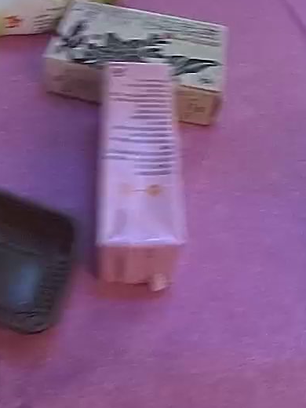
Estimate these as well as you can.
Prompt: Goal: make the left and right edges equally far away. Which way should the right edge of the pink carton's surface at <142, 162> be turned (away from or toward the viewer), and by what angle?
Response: Turn it toward the viewer by 4°.

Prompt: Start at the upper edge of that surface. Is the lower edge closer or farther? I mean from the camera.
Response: Closer.

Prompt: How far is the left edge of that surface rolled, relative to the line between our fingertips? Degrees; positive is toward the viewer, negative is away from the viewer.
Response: 5

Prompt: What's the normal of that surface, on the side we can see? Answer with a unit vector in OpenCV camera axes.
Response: (0.08, -0.49, -0.87)

